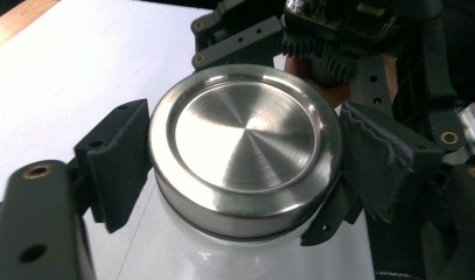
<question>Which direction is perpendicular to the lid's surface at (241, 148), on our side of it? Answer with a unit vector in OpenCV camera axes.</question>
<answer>(0.05, -0.51, -0.86)</answer>
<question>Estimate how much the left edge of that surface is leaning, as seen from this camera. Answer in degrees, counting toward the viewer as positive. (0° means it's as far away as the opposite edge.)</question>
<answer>4</answer>
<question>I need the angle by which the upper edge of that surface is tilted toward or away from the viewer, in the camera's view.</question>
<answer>29° away.</answer>
